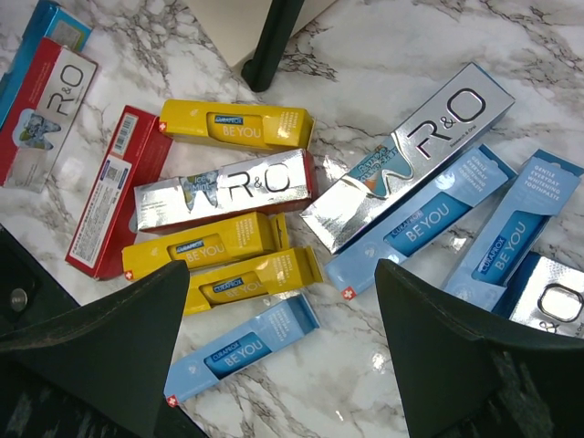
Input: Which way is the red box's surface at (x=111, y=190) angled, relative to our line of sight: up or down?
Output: Up
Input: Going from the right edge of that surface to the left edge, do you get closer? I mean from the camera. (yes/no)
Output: No
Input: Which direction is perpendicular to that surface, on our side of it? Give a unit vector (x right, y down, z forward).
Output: [-0.30, -0.09, -0.95]
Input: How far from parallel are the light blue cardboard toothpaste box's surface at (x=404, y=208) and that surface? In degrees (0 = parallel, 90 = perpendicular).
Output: 1 deg
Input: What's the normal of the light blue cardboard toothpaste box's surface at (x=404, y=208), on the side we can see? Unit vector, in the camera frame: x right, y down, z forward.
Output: [-0.29, -0.08, -0.95]
